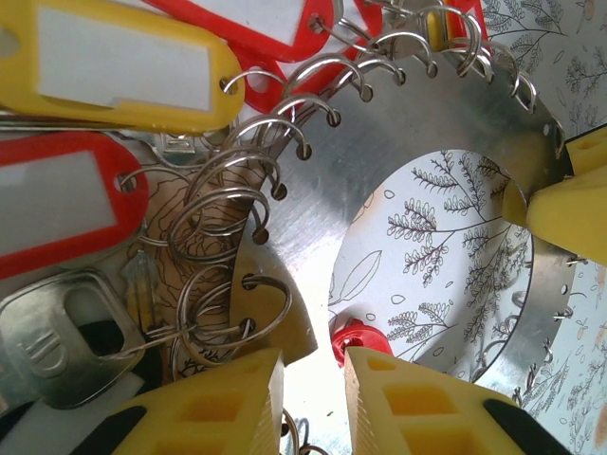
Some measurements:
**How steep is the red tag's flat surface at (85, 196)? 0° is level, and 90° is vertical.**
6°.

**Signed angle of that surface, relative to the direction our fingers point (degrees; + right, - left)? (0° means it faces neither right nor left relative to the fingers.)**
31

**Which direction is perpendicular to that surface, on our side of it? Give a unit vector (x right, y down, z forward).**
x=0.47, y=0.10, z=-0.88

